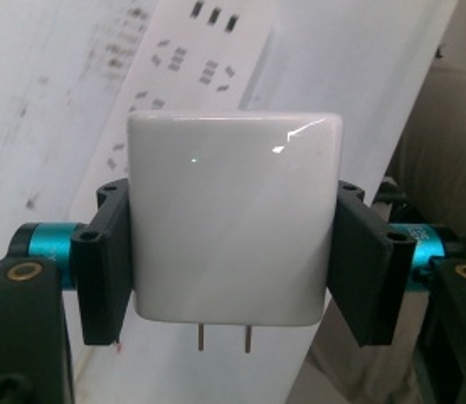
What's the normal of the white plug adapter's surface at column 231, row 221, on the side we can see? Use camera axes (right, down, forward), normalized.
(0.04, 0.21, -0.98)
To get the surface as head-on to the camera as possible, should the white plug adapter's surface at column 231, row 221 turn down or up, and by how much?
turn it 15 degrees up
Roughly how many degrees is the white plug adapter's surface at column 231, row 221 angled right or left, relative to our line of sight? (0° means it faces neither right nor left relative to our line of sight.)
2 degrees right
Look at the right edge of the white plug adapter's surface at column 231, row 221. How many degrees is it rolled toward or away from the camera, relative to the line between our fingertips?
4 degrees toward
